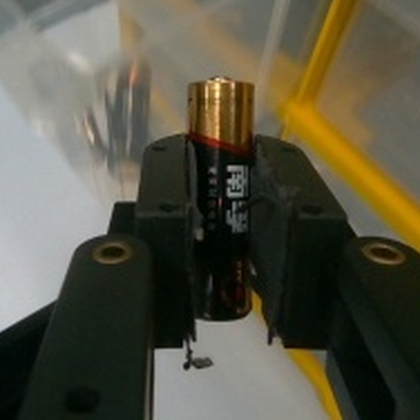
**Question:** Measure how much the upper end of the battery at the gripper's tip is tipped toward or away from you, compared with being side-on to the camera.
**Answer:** 7° toward me.

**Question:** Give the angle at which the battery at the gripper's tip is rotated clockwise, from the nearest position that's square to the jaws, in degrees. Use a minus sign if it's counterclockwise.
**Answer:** -1

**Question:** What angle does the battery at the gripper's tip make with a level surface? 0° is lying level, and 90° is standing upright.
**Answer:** 34°.

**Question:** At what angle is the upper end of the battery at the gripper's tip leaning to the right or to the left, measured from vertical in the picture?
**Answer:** 1° to the left.

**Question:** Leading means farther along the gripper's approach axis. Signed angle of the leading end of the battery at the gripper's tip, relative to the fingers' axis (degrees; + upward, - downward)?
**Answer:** 74

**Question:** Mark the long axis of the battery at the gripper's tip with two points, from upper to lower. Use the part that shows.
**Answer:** (219, 79) and (221, 320)

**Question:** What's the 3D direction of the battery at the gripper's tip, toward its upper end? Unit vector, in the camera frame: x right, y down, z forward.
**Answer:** [-0.01, -0.99, -0.15]

